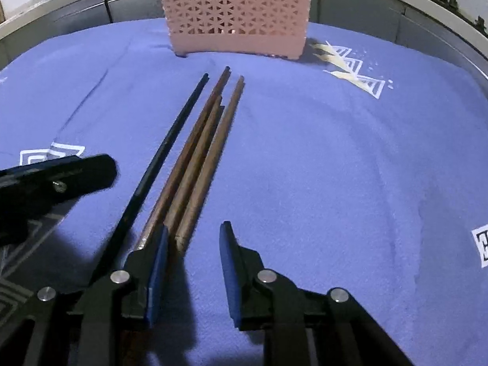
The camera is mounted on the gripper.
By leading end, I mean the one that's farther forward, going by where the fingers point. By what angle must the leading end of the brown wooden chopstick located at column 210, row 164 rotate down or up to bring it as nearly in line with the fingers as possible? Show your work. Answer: Ends: upper column 242, row 76; lower column 176, row 252
Axis, lower to upper (right, down, forward): [0.22, -0.81, 0.55]
Fingers: [-0.20, -0.30, 0.93]
Result: turn it 42 degrees down
